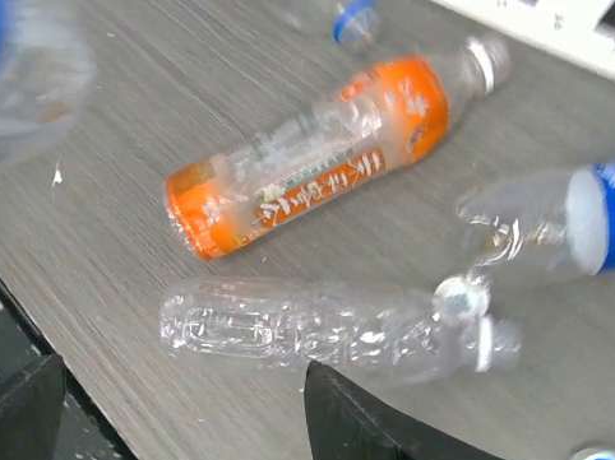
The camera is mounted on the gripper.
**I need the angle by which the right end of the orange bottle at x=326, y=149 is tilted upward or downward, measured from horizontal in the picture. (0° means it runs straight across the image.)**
Up by 29 degrees.

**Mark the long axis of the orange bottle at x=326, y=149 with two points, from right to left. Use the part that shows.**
x=506, y=48 and x=178, y=233

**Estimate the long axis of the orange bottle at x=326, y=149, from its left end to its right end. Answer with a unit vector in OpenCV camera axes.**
[0.89, -0.46, -0.03]

